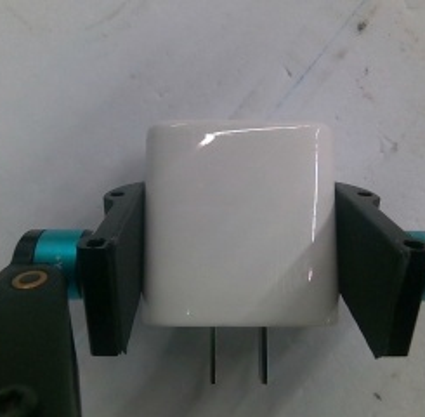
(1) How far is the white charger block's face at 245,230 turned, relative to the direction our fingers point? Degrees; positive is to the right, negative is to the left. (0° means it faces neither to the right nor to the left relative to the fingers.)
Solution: -1
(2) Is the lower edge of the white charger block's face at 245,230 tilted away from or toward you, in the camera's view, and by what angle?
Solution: toward by 1 degree
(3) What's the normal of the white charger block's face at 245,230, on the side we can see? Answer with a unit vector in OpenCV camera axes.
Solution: [0.01, -0.08, -1.00]
